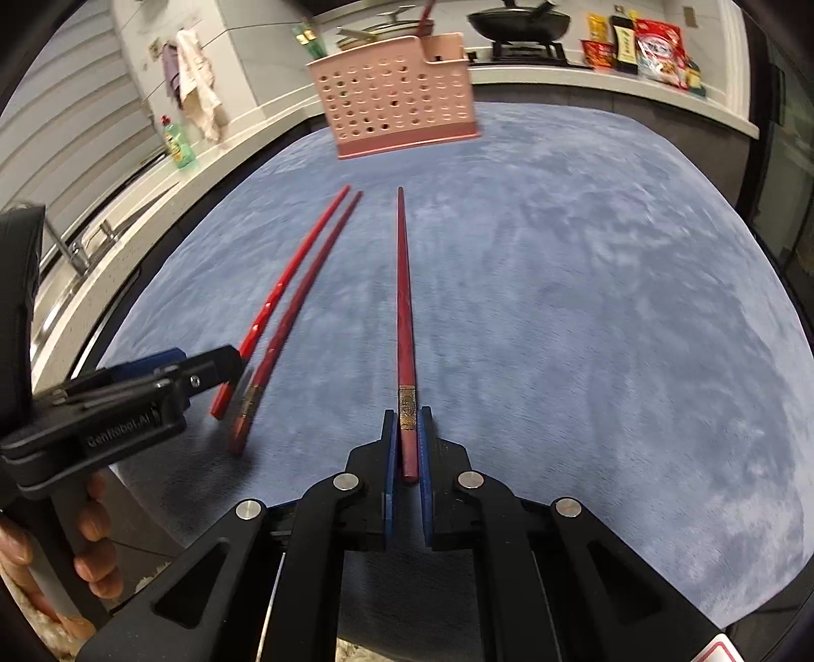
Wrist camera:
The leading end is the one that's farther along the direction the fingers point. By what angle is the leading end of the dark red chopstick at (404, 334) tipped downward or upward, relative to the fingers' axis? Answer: 37° upward.
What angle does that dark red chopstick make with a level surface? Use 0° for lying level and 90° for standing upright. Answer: 2°.
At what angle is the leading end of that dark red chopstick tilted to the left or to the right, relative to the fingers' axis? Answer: 2° to the left.
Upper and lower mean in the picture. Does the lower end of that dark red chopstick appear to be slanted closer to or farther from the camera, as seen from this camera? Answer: Closer to the camera.
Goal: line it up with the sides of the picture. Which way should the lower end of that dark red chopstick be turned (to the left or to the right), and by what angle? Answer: Turn it 2° to the left.
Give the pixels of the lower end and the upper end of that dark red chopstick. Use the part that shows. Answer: (409, 482) and (400, 187)
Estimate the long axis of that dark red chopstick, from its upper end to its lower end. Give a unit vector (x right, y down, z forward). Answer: x=0.03, y=0.76, z=-0.65
